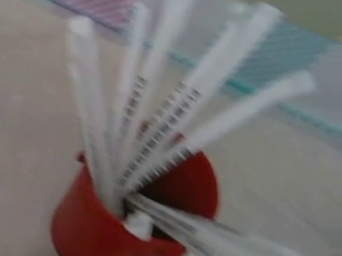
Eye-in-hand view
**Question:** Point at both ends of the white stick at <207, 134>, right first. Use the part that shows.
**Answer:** <307, 71> and <123, 188>

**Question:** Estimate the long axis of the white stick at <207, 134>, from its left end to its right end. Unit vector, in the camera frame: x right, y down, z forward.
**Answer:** x=0.77, y=-0.57, z=-0.29

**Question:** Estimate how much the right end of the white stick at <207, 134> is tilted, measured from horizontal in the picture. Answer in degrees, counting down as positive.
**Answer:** -32

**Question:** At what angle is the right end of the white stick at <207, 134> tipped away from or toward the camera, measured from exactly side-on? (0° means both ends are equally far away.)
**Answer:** Toward by 15°

